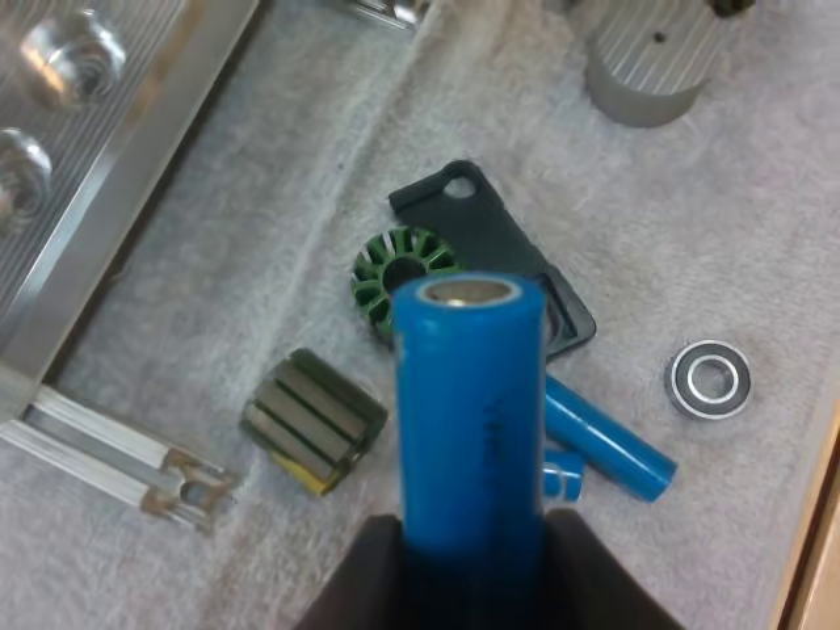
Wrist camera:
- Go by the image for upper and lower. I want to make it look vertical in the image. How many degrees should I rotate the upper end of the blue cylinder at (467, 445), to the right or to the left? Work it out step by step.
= Ends: upper (461, 273); lower (474, 629)
Result: turn it 2 degrees to the right
